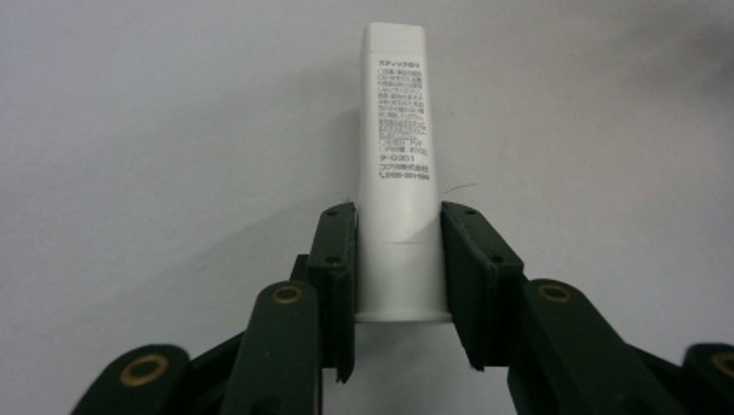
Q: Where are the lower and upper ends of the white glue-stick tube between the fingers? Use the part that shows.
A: (403, 321) and (398, 21)
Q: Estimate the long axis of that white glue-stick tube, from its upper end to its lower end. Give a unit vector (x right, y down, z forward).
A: [-0.01, 0.97, -0.26]
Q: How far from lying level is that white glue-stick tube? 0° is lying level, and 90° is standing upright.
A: 8°
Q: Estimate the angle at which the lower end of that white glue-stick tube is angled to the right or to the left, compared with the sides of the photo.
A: right by 1°
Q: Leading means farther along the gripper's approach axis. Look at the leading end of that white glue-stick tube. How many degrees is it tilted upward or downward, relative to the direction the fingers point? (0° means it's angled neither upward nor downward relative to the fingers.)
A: up by 57°
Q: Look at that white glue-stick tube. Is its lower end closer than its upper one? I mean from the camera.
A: yes
